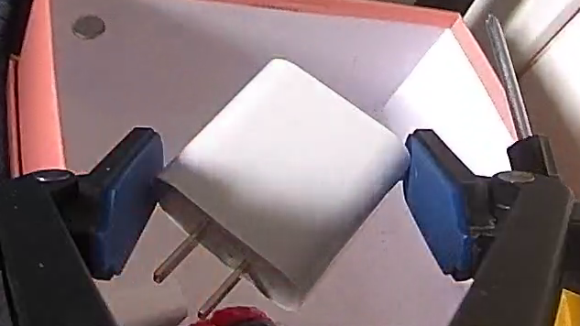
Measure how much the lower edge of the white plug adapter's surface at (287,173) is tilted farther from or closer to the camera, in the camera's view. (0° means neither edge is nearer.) 23° closer
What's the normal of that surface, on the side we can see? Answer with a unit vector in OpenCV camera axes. [0.12, -0.41, -0.91]
